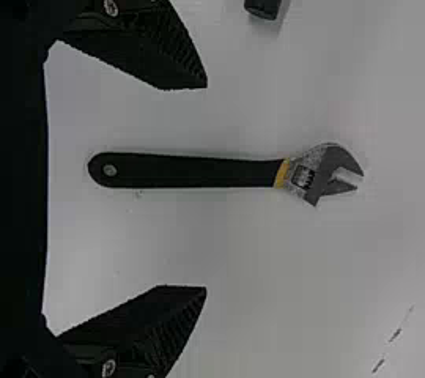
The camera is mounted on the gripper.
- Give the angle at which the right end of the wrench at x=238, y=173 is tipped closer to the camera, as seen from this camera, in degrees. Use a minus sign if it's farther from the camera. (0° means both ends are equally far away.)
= 8
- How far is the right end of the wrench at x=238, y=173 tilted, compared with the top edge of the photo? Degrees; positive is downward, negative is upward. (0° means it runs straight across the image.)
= 1
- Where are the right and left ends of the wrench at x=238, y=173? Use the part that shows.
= x=362, y=175 and x=88, y=172
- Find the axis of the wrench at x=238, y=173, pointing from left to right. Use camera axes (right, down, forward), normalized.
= [0.98, 0.00, -0.19]
